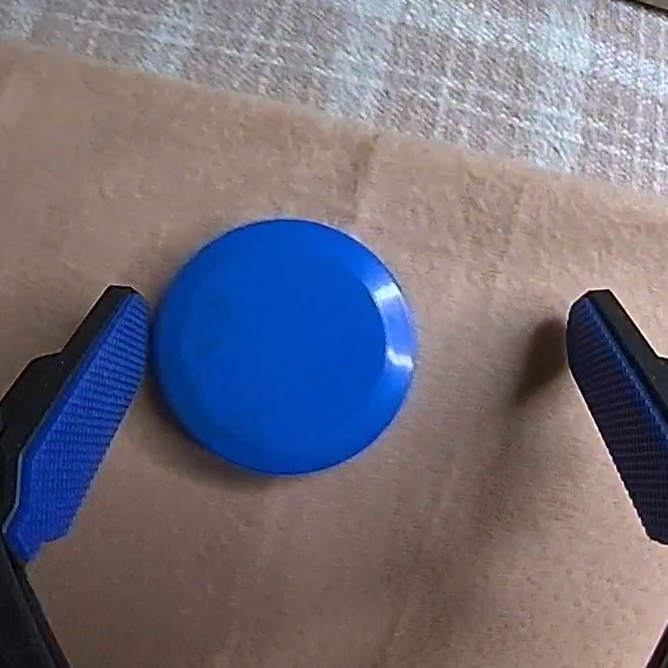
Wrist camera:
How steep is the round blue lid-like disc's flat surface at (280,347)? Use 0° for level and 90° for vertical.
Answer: 3°
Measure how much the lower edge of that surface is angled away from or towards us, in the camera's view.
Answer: away by 1°
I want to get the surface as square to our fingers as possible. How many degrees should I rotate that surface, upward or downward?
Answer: turn it down by 34°
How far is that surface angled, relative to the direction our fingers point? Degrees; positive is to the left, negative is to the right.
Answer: 0
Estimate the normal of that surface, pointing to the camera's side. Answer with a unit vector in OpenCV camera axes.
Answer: x=-0.03, y=-0.01, z=-1.00
